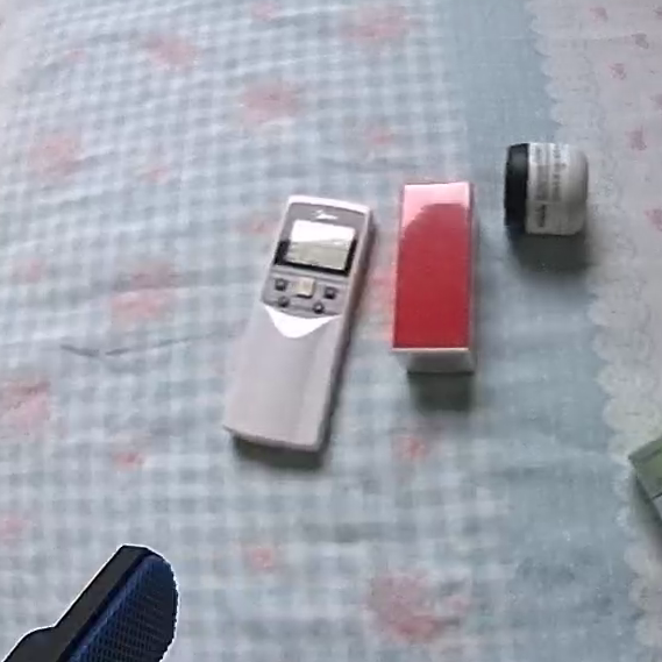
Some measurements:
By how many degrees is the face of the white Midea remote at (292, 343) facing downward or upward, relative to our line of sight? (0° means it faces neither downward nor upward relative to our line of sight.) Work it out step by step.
Normal (right, down, forward): x=-0.15, y=-0.39, z=-0.91
Result: 22 degrees up
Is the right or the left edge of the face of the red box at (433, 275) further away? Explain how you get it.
Normal (right, down, forward): x=-0.27, y=-0.36, z=-0.89
Result: left
